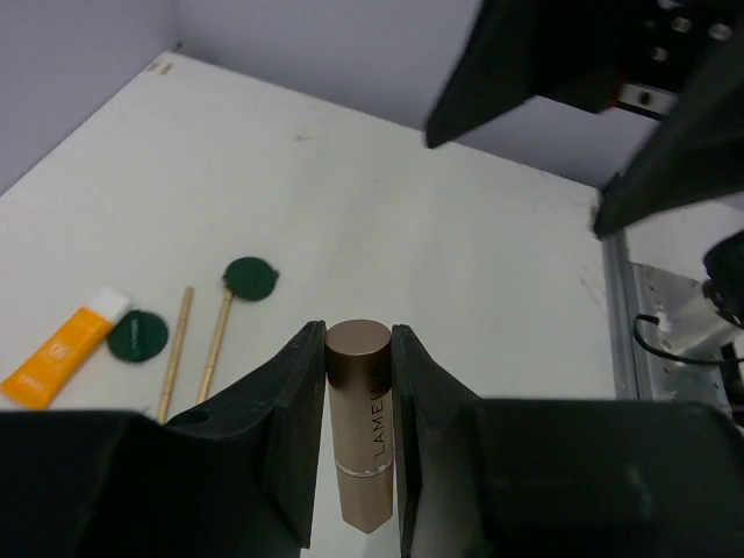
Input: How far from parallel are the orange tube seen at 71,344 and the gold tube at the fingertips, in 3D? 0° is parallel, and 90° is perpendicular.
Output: 66 degrees.
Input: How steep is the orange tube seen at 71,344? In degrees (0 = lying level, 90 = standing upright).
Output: 6 degrees.
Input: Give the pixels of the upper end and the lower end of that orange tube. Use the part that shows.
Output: 121,294 and 14,401
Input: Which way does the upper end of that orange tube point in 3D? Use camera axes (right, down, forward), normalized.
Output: [0.46, -0.72, 0.52]
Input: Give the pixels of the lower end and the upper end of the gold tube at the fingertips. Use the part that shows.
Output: 367,533 and 356,320
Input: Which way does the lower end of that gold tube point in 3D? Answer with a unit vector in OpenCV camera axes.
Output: [0.03, 0.90, 0.43]
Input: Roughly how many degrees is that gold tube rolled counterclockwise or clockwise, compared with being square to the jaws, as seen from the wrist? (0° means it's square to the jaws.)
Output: 1 degree counterclockwise.
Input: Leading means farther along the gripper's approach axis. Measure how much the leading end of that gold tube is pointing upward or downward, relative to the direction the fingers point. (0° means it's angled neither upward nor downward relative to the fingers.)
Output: 66 degrees upward.
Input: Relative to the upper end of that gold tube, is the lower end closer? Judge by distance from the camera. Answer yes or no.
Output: No.
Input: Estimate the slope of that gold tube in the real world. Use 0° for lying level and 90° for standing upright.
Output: 60 degrees.
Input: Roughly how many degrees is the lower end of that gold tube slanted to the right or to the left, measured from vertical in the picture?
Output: 3 degrees to the right.
